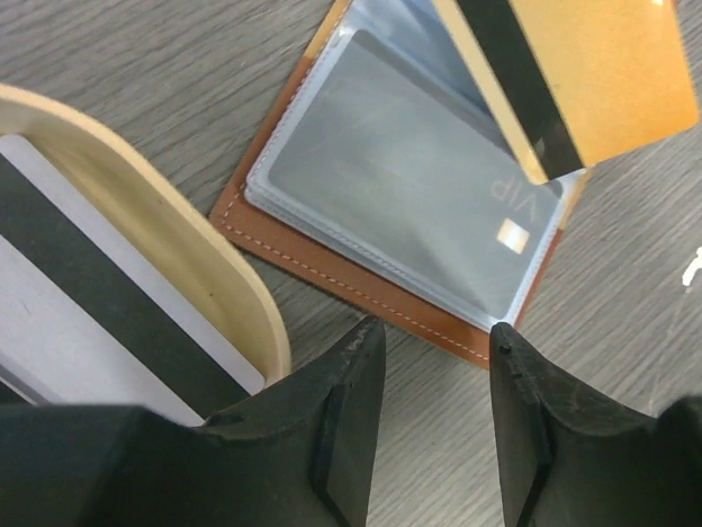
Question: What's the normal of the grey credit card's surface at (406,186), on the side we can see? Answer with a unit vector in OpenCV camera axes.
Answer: [0.18, 0.02, -0.98]

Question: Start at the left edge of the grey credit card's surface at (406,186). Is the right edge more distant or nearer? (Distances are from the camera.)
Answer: More distant.

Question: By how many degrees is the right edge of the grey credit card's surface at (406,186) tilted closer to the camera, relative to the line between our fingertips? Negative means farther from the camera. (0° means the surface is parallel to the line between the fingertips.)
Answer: -21

